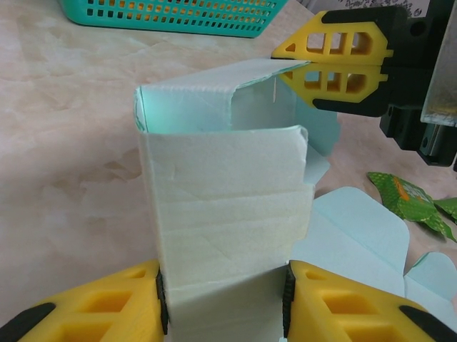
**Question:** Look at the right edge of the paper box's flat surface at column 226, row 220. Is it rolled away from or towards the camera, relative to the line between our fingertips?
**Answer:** Away.

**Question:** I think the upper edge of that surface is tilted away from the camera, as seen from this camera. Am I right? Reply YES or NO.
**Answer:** NO

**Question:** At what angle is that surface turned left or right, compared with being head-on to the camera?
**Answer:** Right by 14 degrees.

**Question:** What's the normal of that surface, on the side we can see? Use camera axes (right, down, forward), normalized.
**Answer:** x=0.21, y=0.35, z=-0.91

